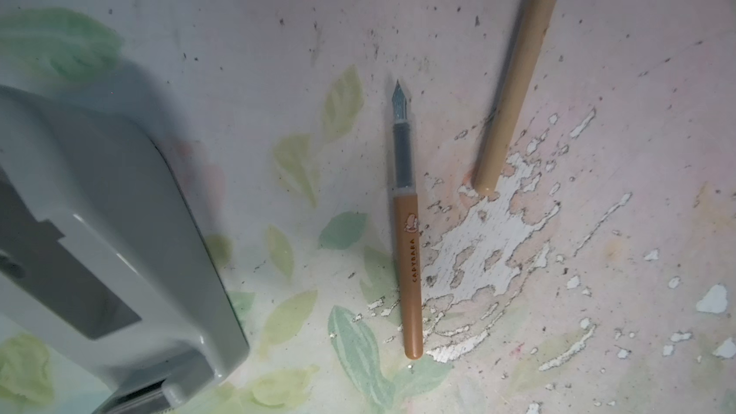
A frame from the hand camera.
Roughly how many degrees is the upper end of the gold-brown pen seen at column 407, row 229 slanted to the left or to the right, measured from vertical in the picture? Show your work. Ends: upper column 398, row 81; lower column 414, row 359
Result: to the left by 3°
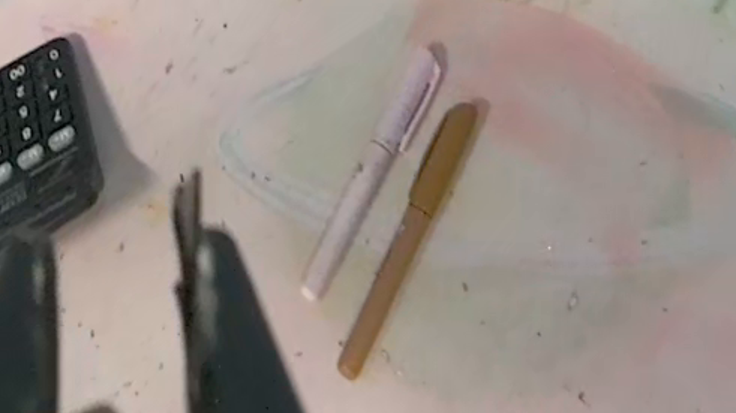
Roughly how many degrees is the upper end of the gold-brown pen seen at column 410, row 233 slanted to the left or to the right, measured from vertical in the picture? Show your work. Ends: upper column 472, row 99; lower column 345, row 376
Result: to the right by 25°
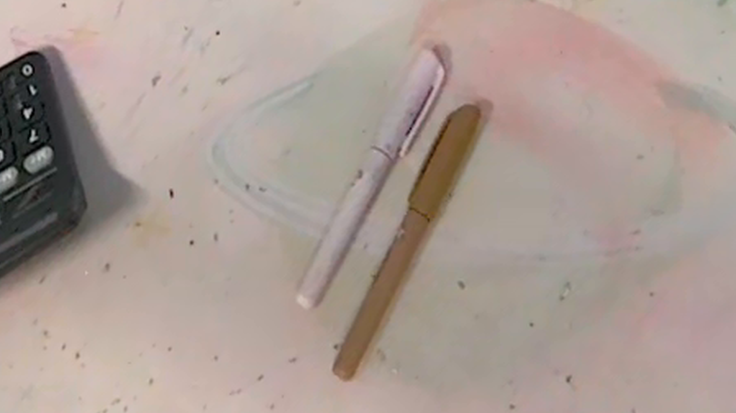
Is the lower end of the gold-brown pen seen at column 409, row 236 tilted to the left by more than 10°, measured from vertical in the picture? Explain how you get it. Ends: lower column 340, row 379; upper column 475, row 100
Result: yes
